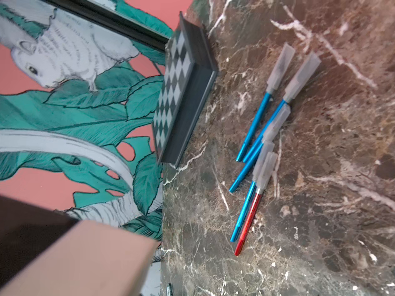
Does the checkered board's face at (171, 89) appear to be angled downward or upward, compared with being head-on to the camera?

Up.

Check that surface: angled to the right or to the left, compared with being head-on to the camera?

Left.

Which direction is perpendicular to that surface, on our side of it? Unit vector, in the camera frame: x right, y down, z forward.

(-0.94, -0.12, -0.33)

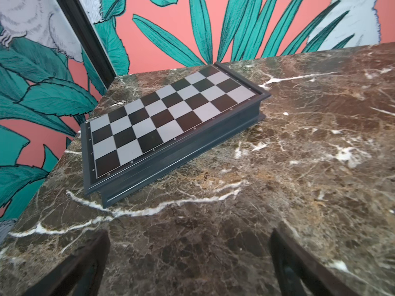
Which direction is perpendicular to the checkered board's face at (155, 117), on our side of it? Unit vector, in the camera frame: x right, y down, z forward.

(-0.13, -0.63, -0.77)

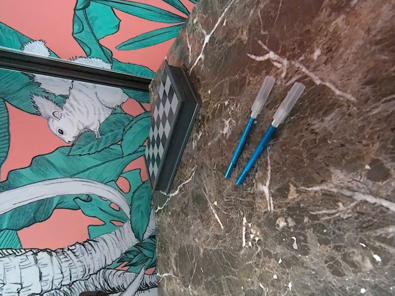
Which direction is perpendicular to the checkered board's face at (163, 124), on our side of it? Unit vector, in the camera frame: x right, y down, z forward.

(-0.90, -0.04, -0.44)

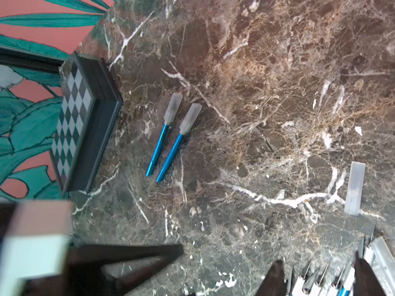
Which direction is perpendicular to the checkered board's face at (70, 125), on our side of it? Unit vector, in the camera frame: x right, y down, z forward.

(-0.84, 0.03, -0.54)

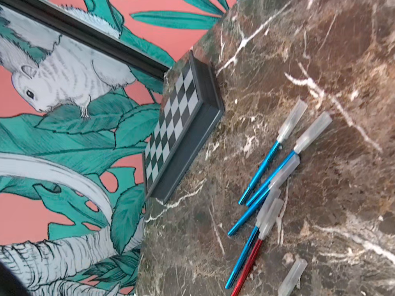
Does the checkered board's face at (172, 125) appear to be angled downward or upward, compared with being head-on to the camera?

Up.

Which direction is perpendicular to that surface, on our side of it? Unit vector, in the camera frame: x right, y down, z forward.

(-0.89, -0.25, -0.39)

